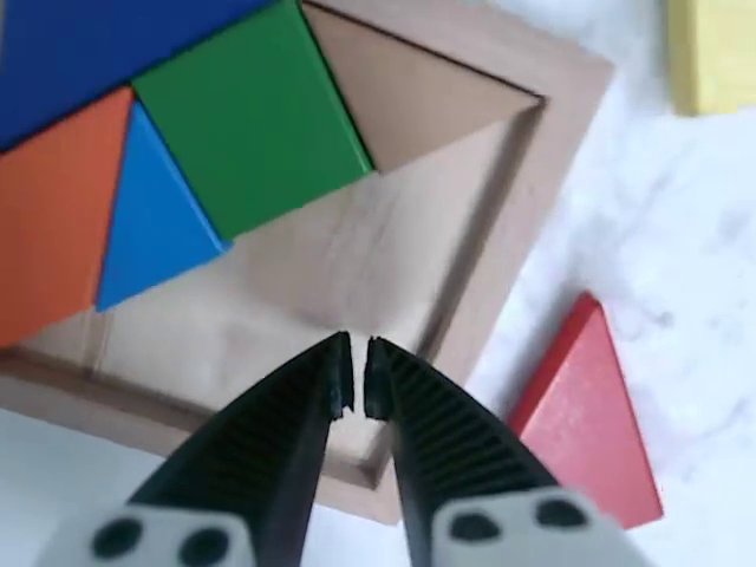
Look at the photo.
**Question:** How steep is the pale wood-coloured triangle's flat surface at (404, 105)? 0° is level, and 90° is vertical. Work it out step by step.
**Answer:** Normal (right, down, forward): (0.11, 0.30, -0.95)
Up: (-0.04, 0.34, -0.94)
Result: 9°

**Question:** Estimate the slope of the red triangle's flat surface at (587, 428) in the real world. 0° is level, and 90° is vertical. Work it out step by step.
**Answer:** Normal (right, down, forward): (-0.01, 0.33, -0.94)
Up: (-0.04, 0.34, -0.94)
Result: 2°

